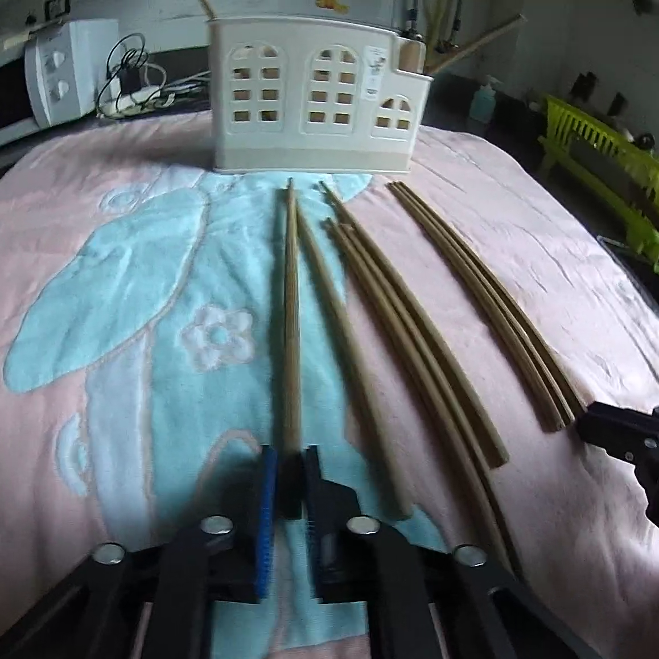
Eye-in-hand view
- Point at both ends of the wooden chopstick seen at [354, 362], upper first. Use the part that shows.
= [296, 207] and [403, 519]
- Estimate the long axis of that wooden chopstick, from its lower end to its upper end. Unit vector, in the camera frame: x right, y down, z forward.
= x=-0.25, y=-0.76, z=0.60
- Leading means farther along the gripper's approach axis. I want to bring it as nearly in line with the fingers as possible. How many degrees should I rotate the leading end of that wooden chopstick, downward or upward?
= Turn it 41° down.
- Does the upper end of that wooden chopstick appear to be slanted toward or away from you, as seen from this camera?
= Away.
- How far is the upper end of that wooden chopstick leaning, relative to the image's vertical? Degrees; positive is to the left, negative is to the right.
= 19
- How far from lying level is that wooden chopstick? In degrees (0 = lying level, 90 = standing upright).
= 1°.
